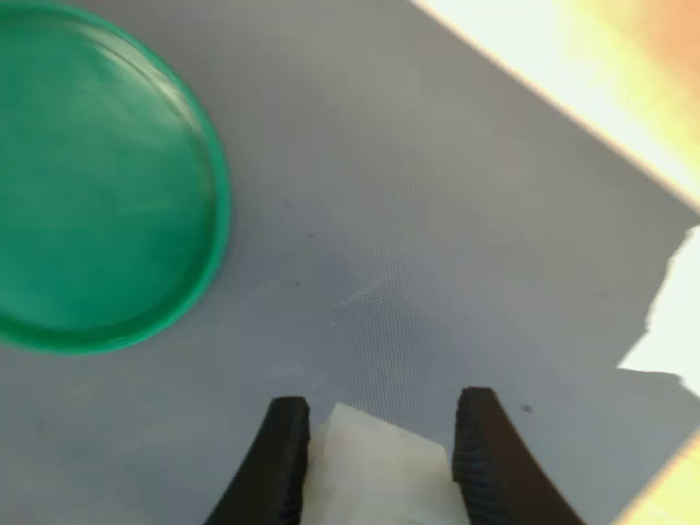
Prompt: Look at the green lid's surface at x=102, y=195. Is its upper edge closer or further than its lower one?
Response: closer

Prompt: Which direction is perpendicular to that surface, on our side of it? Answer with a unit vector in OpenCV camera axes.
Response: [0.05, 0.27, -0.96]

